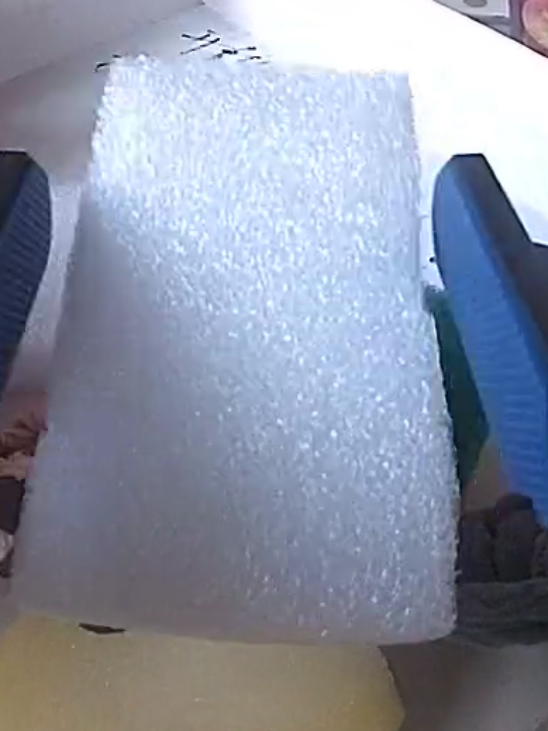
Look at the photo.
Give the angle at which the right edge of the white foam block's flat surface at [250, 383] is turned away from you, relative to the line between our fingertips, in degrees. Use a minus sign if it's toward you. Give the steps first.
Normal (right, down, forward): [0.02, -0.35, -0.94]
Line between the fingertips: [1.00, -0.01, 0.04]
Result: -1

